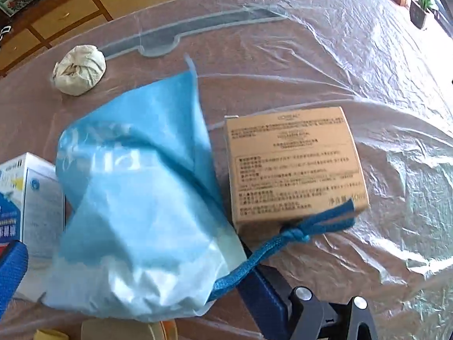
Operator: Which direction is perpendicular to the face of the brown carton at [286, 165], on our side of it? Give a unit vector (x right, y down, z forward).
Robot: x=-0.09, y=-0.36, z=-0.93
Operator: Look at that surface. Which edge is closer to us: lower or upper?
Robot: lower
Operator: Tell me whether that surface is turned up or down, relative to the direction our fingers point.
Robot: up
